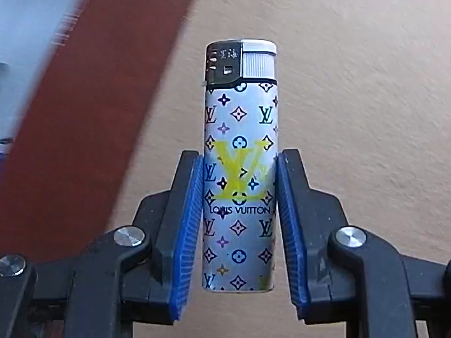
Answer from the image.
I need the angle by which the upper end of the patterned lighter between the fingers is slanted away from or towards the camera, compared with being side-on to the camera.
3 degrees away
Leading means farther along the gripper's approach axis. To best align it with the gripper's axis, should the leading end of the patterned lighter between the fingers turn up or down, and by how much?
Turn it 57 degrees down
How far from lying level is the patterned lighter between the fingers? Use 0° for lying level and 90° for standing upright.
11 degrees
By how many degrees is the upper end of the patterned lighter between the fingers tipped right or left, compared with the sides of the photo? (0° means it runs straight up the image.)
1 degree right
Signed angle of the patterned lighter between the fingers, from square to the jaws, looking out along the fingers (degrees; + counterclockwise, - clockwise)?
-1
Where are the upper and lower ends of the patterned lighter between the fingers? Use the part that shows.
(x=243, y=39) and (x=238, y=292)
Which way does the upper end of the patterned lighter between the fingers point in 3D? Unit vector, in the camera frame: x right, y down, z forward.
[0.02, -1.00, 0.03]
